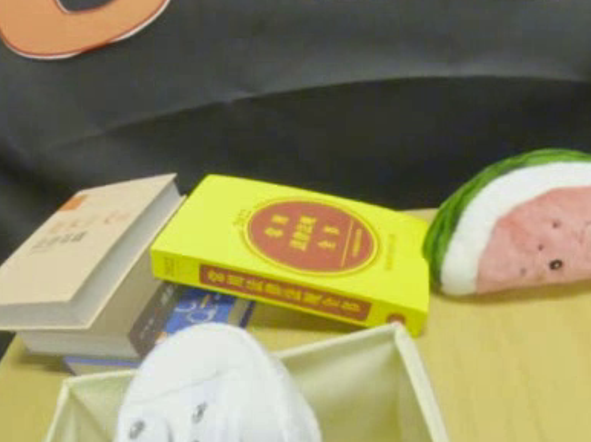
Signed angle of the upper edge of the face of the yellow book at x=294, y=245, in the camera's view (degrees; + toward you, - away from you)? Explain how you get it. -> Normal (right, down, forward): (0.14, -0.81, -0.57)
Result: -51
